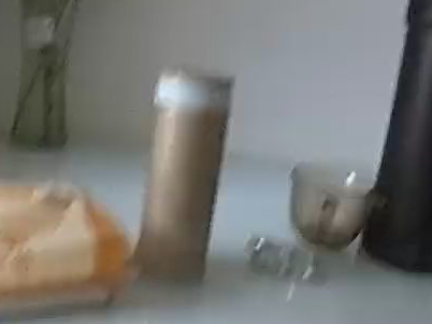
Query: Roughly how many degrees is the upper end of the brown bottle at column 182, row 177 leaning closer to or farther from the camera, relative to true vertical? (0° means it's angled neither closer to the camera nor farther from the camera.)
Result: farther from the camera by 1°
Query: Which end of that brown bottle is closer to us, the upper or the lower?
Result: the upper end
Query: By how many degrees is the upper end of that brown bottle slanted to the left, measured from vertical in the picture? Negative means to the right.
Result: -8
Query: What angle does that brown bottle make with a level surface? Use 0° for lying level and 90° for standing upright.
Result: 88°
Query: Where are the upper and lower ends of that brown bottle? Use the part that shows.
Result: column 196, row 72 and column 168, row 283
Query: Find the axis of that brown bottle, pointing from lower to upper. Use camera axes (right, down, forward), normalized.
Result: x=0.14, y=-0.97, z=-0.21
